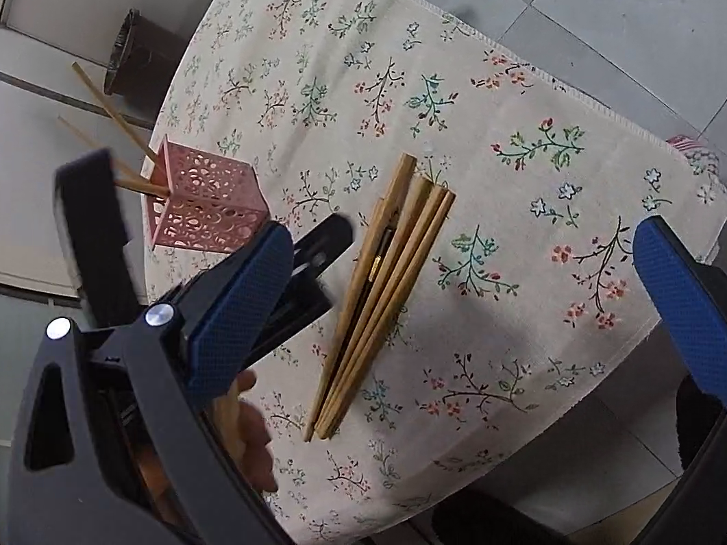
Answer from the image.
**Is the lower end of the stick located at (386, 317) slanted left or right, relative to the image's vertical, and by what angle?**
28° left

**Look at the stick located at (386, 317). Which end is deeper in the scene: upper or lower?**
the lower end

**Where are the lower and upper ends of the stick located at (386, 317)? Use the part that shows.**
(321, 438) and (451, 192)

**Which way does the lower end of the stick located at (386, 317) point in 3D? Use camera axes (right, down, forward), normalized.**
(-0.40, 0.82, 0.40)

